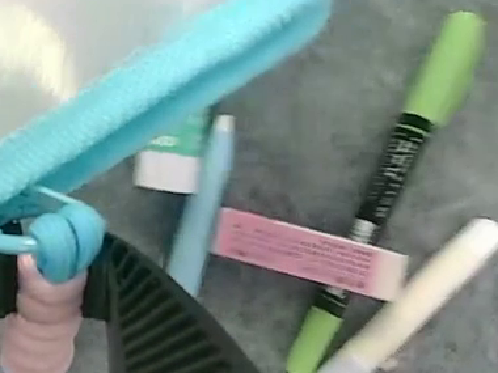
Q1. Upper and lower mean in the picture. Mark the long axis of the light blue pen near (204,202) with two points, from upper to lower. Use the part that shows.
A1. (229,115) and (179,291)

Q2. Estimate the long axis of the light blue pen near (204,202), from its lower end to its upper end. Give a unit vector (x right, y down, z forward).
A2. [0.27, -0.96, 0.05]

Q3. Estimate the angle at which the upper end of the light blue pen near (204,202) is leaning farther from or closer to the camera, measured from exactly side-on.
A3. 0°

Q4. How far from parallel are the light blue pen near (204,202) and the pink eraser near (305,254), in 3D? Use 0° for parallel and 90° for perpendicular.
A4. 90°

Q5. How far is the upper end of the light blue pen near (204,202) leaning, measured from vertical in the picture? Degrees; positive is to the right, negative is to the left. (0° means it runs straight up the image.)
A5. 16

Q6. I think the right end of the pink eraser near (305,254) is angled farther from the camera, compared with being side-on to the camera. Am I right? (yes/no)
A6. yes

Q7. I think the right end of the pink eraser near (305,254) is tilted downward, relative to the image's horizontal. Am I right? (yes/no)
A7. yes

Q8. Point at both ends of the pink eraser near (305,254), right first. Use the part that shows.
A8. (403,282) and (217,228)

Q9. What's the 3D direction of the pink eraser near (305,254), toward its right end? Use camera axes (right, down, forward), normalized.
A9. [0.94, 0.27, 0.21]

